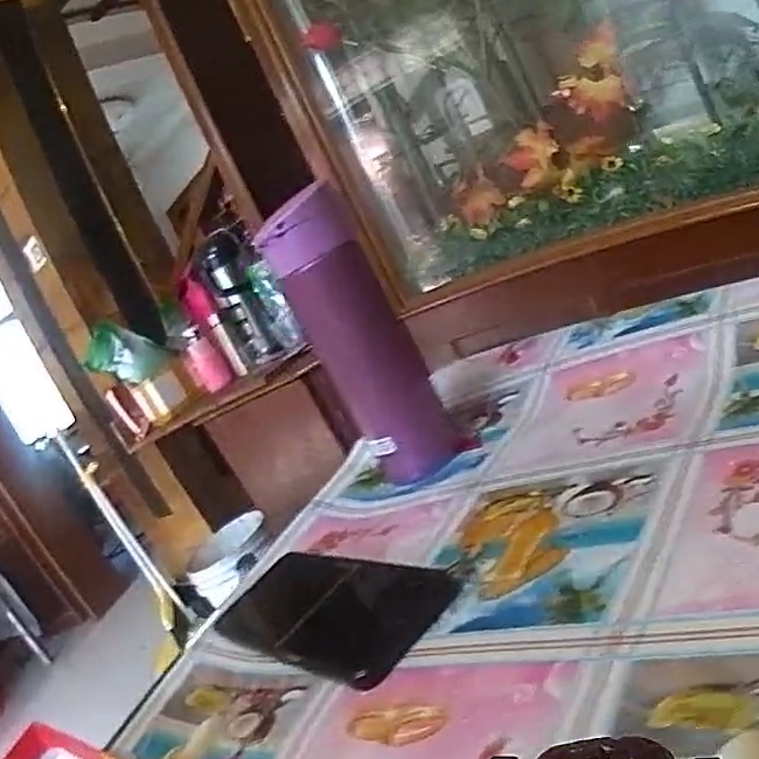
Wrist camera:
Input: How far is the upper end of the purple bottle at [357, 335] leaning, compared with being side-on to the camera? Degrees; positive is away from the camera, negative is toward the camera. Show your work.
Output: Ends: upper [285, 199]; lower [432, 472]
Axis, lower to upper (right, down, forward): [-0.48, -0.86, -0.19]
Result: -7
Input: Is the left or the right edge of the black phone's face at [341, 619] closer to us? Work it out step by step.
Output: Normal (right, down, forward): [-0.45, -0.86, -0.25]
Result: the right edge
